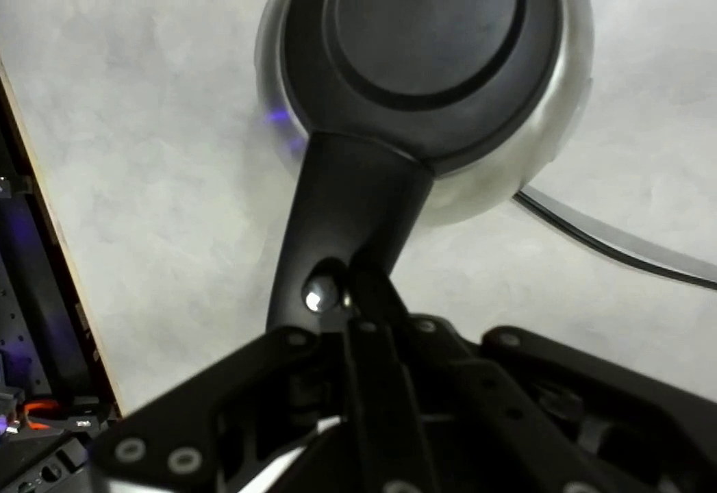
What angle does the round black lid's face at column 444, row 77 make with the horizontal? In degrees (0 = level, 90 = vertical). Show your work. Normal (right, down, forward): (-0.10, 0.12, -0.99)
Up: (-0.07, 0.22, -0.97)
Result: 6°
